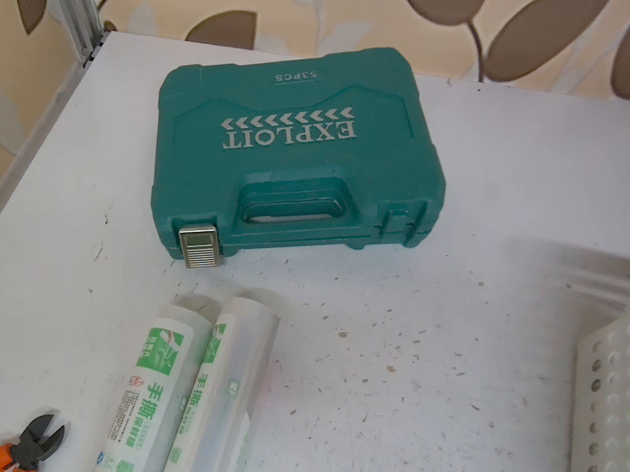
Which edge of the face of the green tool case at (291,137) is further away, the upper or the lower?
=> the upper edge
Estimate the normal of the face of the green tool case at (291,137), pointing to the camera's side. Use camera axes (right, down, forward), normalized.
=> (0.13, -0.58, -0.80)
